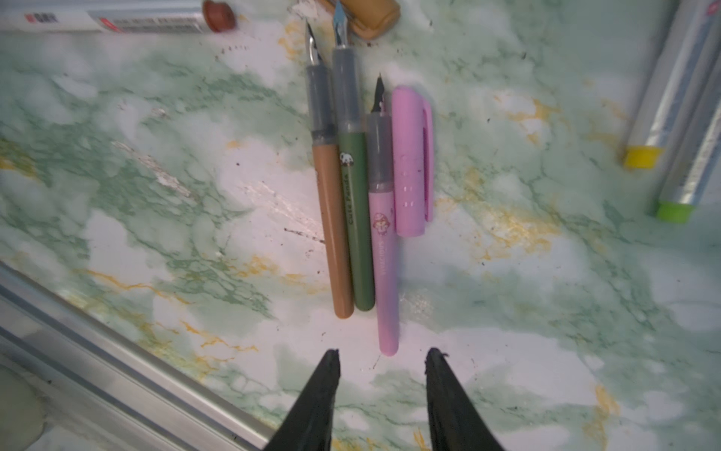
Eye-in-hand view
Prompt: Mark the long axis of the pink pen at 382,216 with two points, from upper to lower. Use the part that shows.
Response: 375,76 and 390,355

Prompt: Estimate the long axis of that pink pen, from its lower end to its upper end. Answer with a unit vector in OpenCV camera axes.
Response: x=-0.08, y=-0.96, z=-0.27

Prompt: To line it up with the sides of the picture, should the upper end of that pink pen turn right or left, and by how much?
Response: Turn it 3 degrees right.

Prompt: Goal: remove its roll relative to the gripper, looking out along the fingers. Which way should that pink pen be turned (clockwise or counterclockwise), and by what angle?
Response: Turn it 3 degrees clockwise.

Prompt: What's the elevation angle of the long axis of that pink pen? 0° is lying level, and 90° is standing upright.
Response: 1 degree.

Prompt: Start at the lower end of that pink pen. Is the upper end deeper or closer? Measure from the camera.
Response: Closer.

